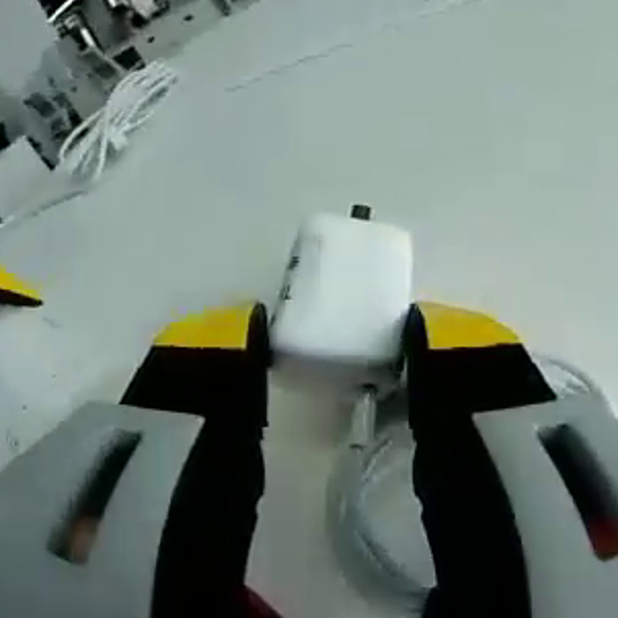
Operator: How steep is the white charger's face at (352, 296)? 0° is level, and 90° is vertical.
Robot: 33°
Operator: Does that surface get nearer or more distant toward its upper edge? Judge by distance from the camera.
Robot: More distant
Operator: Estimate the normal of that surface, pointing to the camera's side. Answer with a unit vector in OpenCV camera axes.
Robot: (0.05, -0.46, -0.89)
